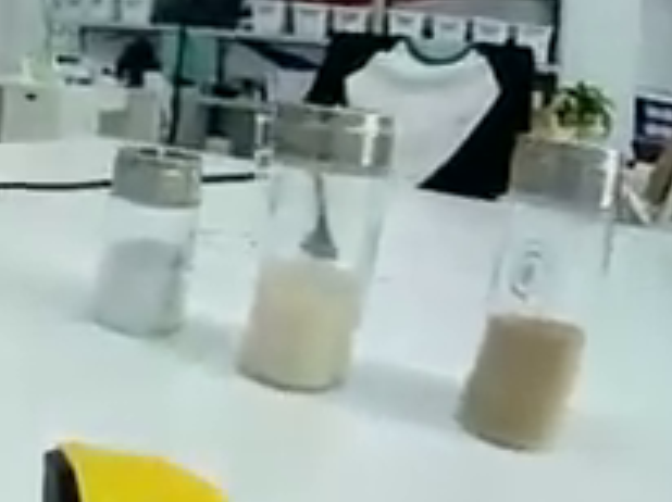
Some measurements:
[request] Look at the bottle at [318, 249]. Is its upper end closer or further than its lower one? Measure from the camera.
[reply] Closer
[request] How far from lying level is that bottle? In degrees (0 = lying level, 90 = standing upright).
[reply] 89 degrees
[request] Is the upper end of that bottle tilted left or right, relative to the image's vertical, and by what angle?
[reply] 9 degrees right
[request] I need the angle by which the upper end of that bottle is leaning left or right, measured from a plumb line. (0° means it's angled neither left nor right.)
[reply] 0 degrees
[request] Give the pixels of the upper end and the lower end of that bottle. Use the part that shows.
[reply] [335, 107] and [289, 389]
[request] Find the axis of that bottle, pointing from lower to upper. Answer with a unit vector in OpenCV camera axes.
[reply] x=0.15, y=-0.97, z=-0.20
